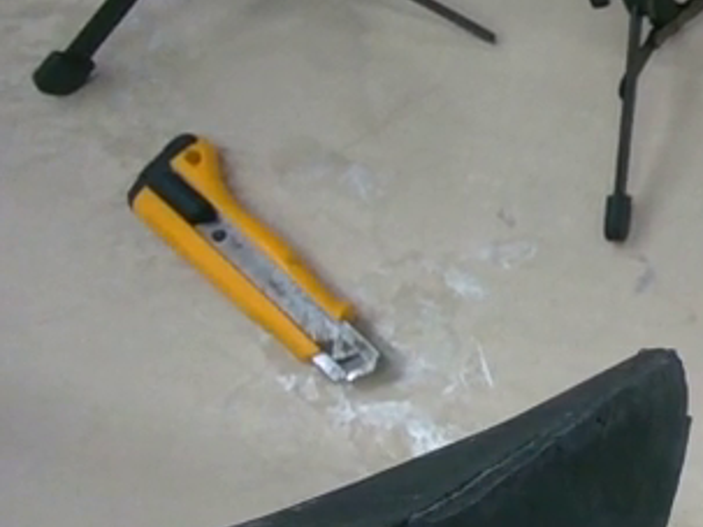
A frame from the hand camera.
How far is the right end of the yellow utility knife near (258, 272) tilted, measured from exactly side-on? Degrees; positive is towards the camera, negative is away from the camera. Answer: 31
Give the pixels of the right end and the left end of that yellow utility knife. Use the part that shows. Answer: (368, 375) and (136, 160)
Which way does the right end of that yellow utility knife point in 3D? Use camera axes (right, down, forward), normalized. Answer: (0.60, 0.64, -0.48)
